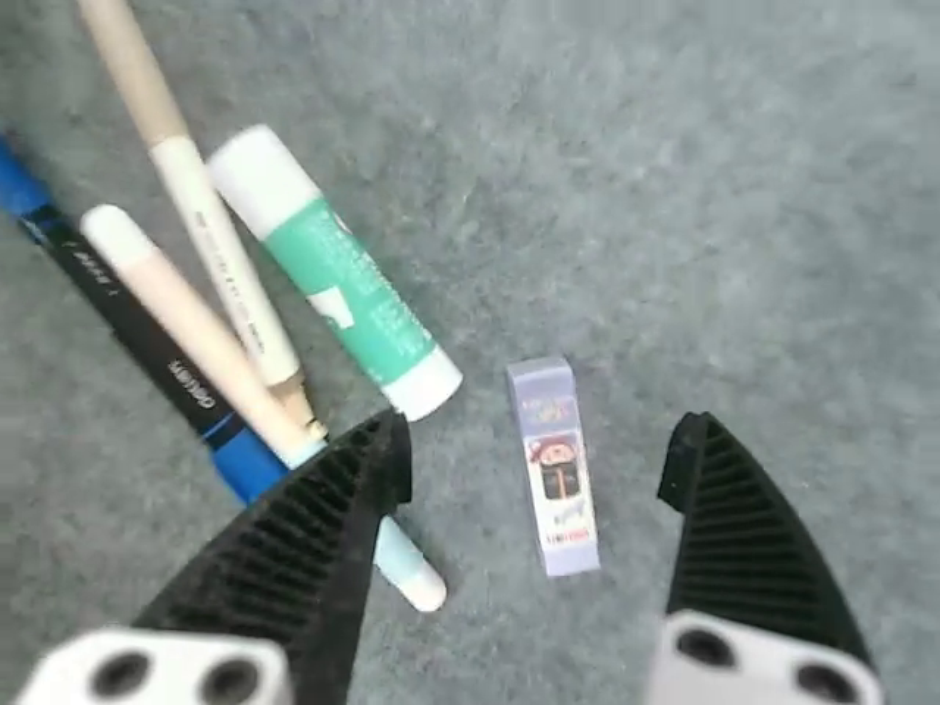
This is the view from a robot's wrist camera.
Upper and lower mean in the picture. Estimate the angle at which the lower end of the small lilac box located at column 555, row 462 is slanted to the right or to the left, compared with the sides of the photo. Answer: right by 8°
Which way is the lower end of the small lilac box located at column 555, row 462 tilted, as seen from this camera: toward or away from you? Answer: away
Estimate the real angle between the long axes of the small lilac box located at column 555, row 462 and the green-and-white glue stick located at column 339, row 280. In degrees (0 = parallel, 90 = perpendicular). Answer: 27°
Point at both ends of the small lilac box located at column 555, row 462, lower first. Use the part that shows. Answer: column 571, row 574 and column 541, row 358
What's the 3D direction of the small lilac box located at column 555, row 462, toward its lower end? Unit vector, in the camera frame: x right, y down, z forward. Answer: x=0.16, y=0.96, z=0.24
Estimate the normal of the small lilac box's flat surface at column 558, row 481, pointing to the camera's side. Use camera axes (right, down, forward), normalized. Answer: x=0.08, y=0.24, z=-0.97
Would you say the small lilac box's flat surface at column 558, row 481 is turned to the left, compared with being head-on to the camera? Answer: no
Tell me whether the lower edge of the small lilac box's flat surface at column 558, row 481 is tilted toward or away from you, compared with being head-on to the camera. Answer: away
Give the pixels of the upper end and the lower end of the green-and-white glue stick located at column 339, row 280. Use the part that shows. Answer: column 230, row 139 and column 437, row 407
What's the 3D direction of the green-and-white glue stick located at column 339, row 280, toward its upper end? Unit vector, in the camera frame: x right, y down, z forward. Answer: x=-0.59, y=-0.79, z=-0.17
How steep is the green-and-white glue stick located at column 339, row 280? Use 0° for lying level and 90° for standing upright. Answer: 2°
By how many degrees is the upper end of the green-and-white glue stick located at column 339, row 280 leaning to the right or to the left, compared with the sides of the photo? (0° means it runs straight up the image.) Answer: left by 38°
